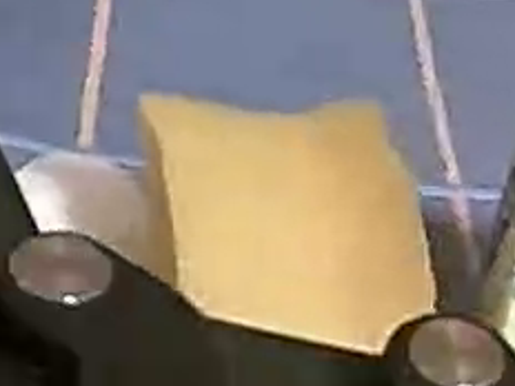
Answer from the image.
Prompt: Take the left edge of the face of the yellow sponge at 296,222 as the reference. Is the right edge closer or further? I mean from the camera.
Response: further

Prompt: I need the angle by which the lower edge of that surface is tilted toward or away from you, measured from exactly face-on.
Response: 48° toward

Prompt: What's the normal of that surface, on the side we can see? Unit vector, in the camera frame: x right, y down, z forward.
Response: (0.20, -0.74, -0.64)

